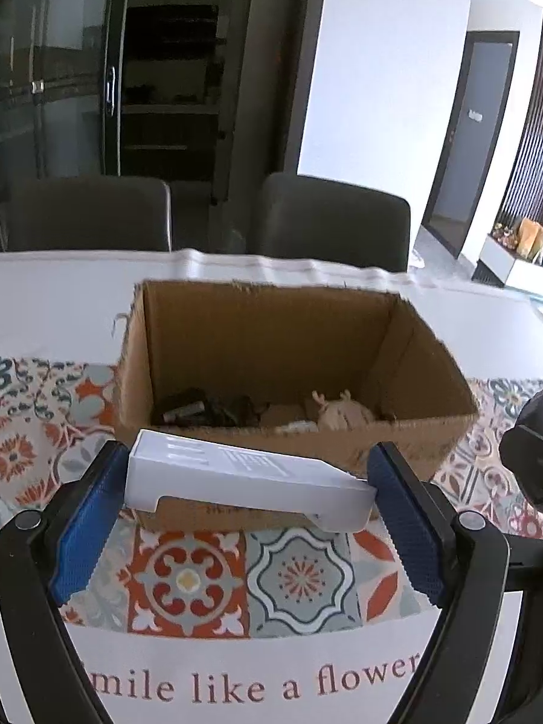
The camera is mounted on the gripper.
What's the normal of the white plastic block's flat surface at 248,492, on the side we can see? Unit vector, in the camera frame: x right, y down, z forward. (0.14, 0.23, -0.96)
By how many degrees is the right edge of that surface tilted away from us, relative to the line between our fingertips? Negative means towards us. 4
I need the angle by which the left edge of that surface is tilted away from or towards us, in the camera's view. 6° towards
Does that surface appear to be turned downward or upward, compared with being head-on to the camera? down
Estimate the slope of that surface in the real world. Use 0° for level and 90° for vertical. 60°
